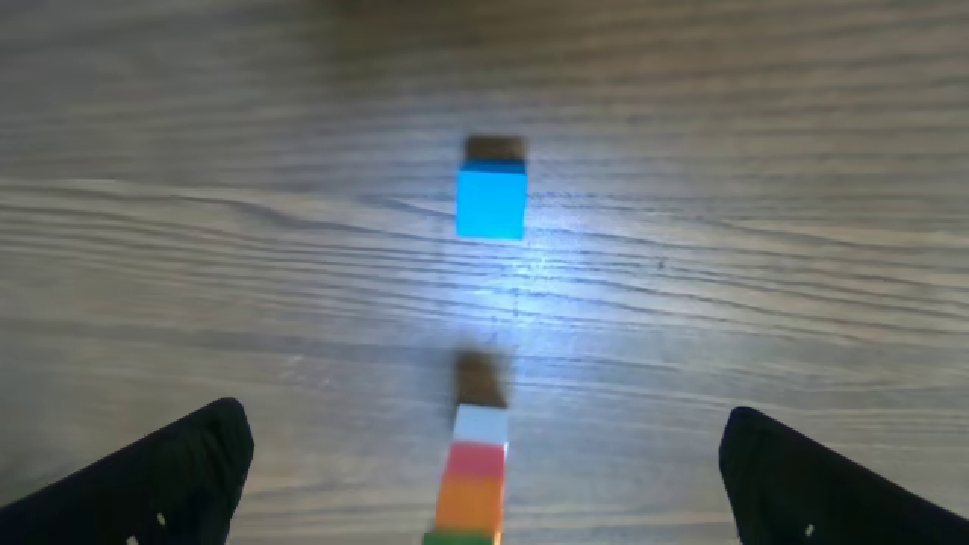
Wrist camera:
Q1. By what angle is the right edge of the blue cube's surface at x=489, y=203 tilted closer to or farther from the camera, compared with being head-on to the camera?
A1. Closer by 4 deg.

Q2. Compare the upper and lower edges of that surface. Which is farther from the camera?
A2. Lower.

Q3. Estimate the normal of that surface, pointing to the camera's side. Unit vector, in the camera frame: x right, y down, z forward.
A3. [-0.08, 0.31, -0.95]

